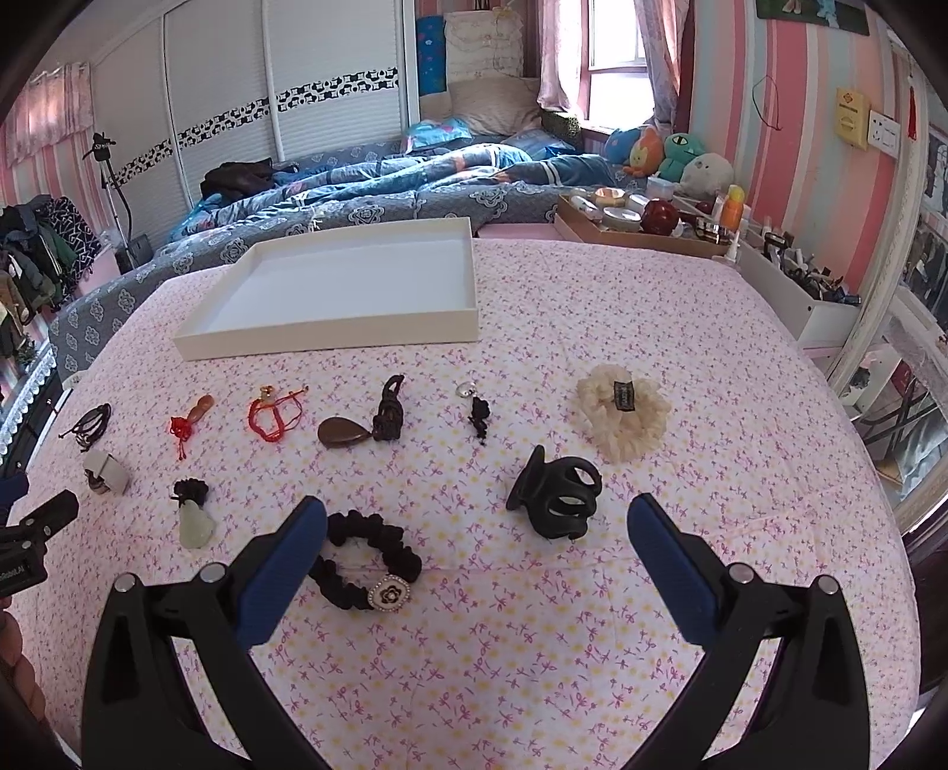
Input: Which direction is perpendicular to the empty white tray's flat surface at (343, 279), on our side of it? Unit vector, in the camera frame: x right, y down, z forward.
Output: (-0.01, -0.70, -0.72)
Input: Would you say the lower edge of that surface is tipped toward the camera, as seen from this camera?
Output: Yes.
